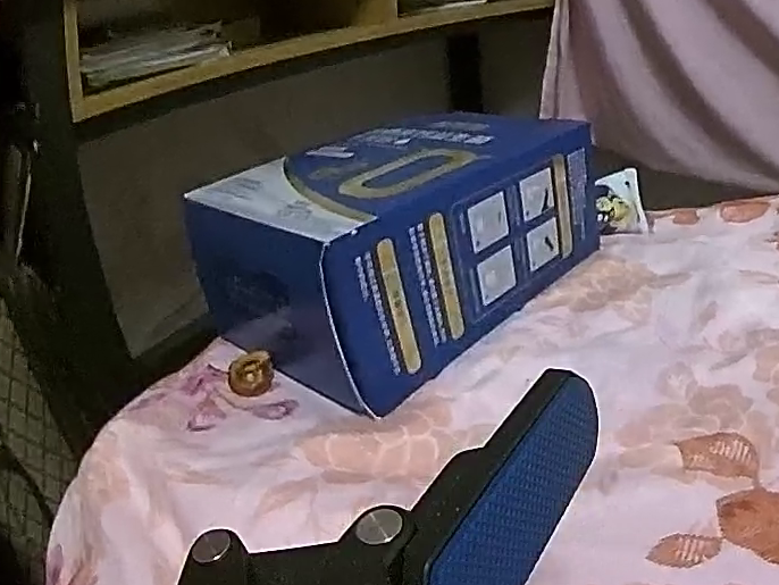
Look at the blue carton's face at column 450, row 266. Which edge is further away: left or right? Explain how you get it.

Normal (right, down, forward): x=0.65, y=0.15, z=-0.74
Result: Right

